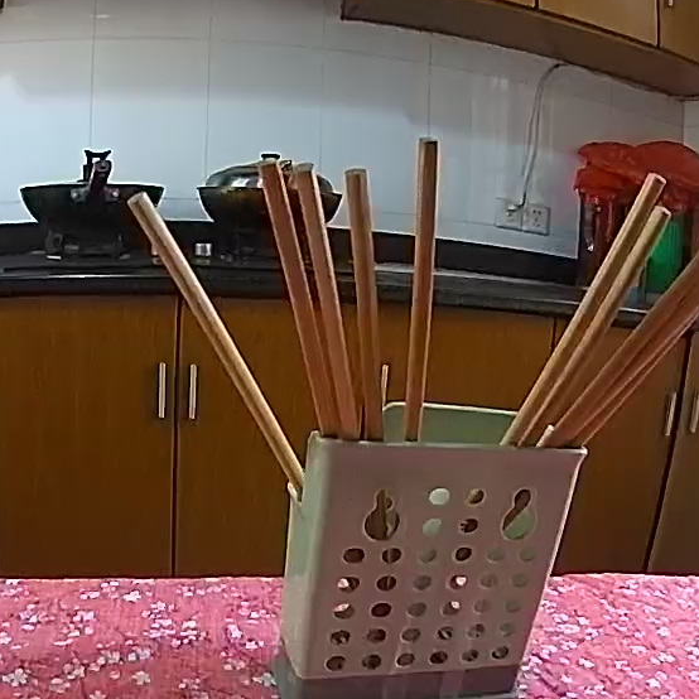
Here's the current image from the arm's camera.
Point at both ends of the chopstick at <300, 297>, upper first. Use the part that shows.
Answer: <267, 159> and <330, 437>
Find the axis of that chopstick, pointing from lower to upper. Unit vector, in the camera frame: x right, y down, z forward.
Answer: (-0.14, -0.82, -0.55)
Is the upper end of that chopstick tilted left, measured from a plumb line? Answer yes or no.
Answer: Yes.
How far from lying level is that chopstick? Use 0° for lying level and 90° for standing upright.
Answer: 61°.
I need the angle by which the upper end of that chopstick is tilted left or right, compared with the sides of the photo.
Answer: 13° left.
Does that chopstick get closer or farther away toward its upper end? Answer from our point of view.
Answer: Closer.
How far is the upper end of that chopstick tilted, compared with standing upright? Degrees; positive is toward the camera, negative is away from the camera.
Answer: 25
